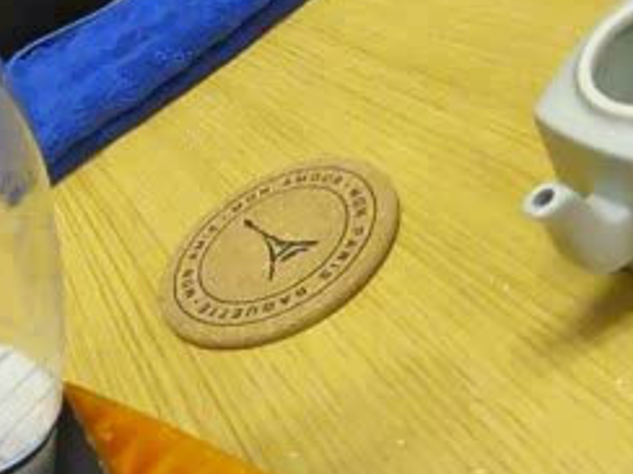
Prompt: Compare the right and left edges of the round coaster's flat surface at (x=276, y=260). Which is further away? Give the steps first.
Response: Normal (right, down, forward): x=-0.42, y=-0.67, z=-0.61
Result: left

